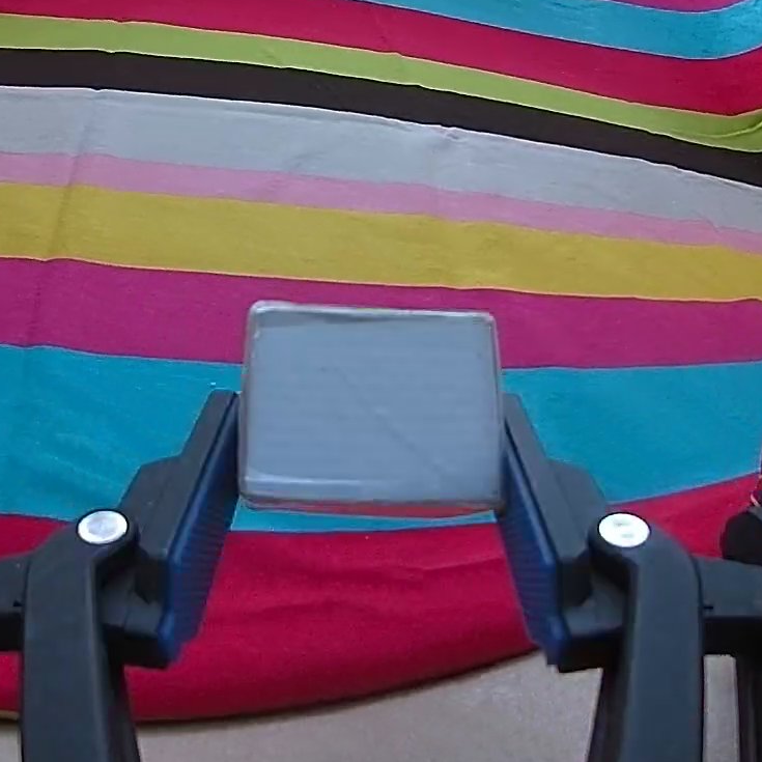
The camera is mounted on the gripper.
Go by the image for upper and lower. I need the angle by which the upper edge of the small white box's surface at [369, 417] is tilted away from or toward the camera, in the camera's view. Away by 8 degrees
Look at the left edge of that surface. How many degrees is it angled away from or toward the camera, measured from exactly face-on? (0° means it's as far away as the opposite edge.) Toward by 4 degrees
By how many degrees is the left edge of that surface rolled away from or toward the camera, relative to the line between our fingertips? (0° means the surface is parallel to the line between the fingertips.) Toward by 2 degrees
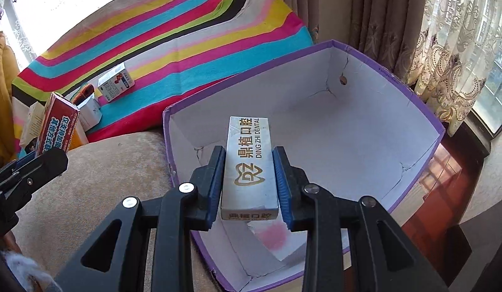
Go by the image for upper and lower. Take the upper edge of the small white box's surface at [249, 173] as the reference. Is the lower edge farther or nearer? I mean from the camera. Nearer
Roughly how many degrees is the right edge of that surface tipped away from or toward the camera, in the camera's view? Away by 5 degrees
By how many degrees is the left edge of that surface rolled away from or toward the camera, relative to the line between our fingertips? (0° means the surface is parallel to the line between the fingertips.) Toward by 4 degrees
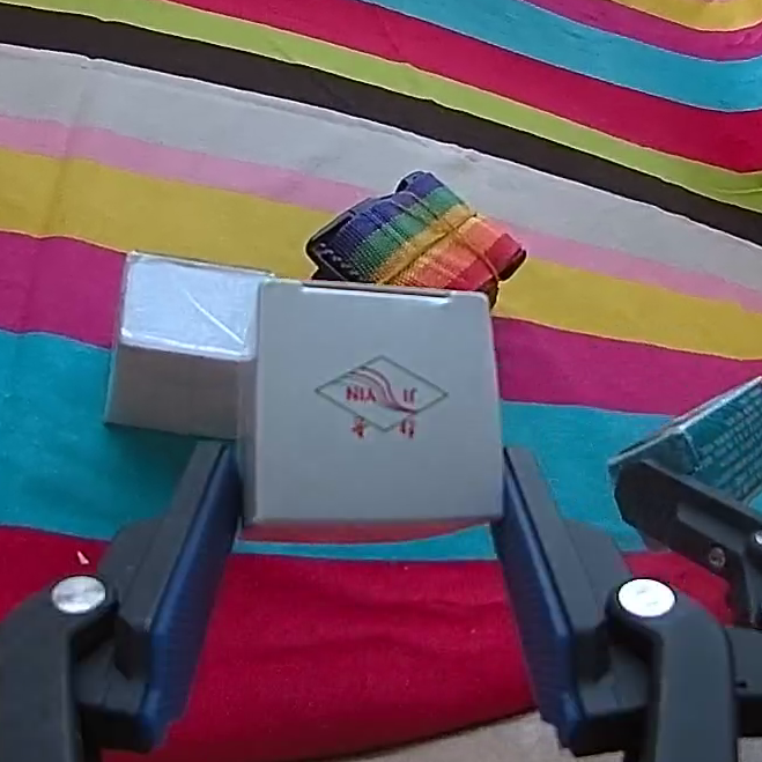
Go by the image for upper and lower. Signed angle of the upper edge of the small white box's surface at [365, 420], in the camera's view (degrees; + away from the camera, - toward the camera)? 9
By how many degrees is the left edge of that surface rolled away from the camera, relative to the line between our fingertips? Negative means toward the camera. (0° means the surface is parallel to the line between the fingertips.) -9
